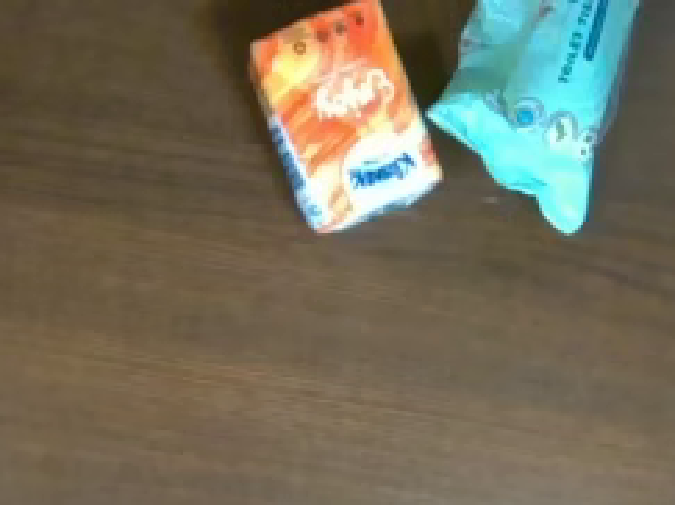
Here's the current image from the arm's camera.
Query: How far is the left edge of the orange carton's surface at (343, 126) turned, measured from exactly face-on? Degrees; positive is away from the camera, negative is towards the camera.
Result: -8
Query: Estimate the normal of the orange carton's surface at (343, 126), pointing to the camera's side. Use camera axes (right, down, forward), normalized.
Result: x=0.13, y=0.02, z=-0.99
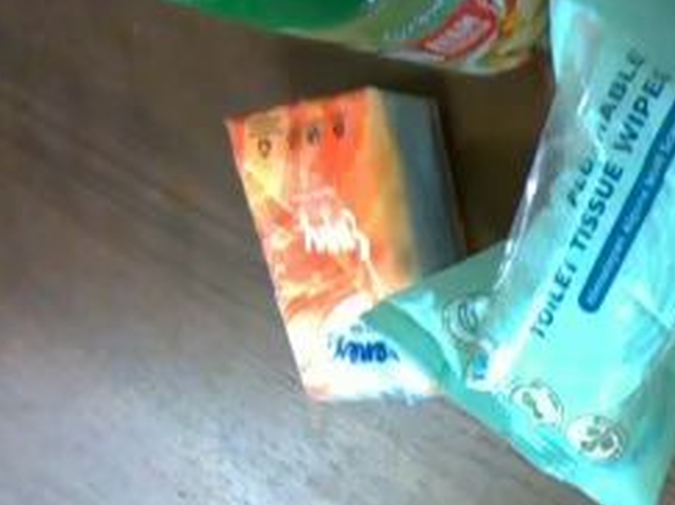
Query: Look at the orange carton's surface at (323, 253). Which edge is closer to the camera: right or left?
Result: The right edge
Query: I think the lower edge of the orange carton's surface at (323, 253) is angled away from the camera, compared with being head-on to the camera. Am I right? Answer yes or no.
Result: Yes
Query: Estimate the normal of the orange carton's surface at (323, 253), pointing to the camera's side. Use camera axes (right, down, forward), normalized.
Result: x=-0.77, y=0.20, z=-0.61
